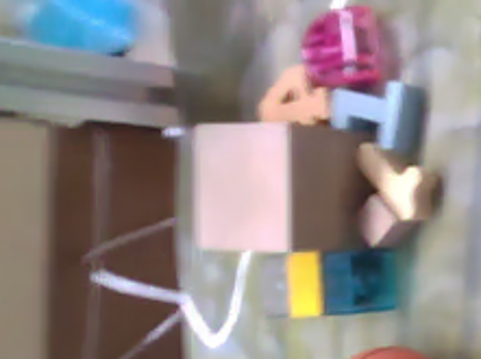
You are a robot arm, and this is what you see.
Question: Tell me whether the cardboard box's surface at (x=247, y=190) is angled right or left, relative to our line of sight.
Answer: left

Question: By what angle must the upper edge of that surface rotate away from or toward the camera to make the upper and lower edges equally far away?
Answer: 0°

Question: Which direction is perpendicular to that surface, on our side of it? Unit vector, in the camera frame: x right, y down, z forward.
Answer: [-0.73, -0.01, -0.69]

